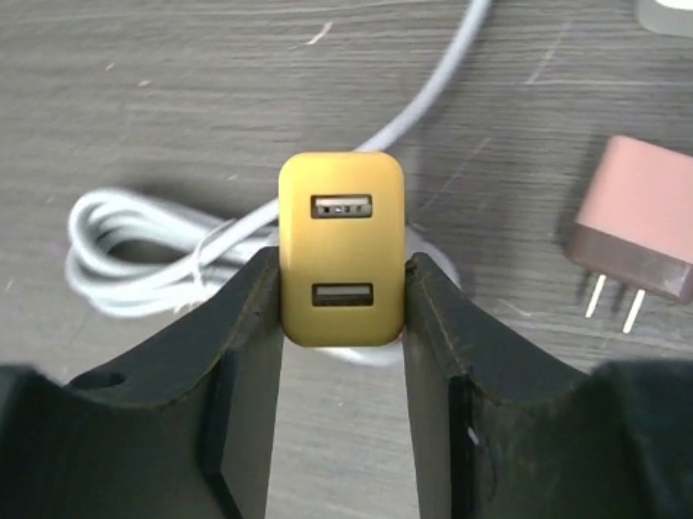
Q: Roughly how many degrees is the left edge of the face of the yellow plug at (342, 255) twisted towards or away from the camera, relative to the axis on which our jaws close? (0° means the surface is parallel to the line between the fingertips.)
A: Towards the camera by 1 degree.
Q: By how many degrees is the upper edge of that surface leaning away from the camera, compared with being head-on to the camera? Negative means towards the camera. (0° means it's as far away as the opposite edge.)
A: -9
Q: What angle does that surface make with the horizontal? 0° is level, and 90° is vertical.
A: 20 degrees.
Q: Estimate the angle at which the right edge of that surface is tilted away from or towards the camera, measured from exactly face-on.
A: 0 degrees.
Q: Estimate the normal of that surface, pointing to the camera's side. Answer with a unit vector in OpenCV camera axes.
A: x=0.01, y=0.17, z=-0.99
